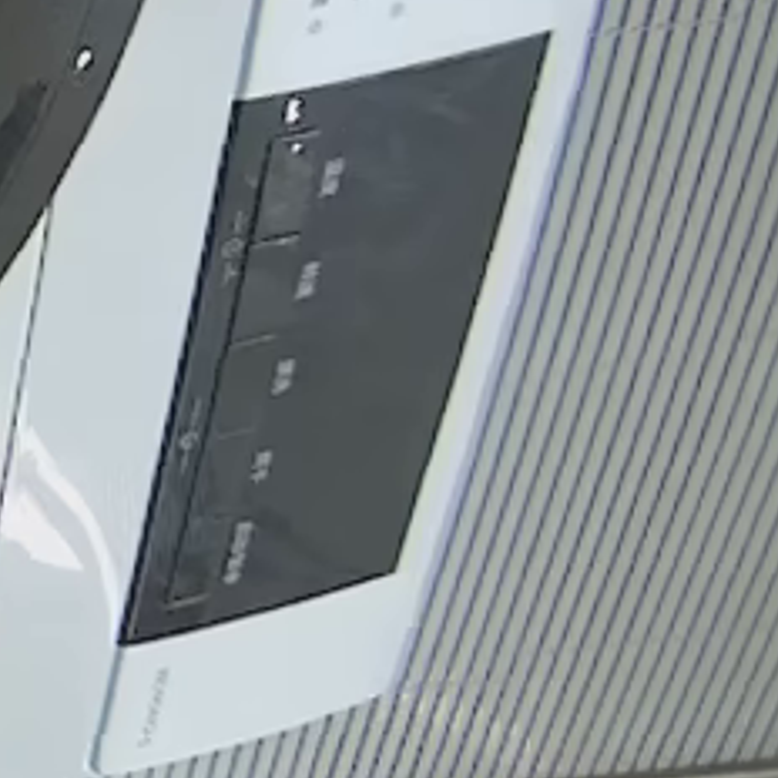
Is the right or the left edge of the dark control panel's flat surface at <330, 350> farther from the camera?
Right
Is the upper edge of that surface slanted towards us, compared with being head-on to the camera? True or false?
True
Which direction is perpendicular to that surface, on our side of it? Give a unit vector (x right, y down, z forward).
x=0.63, y=0.51, z=-0.58
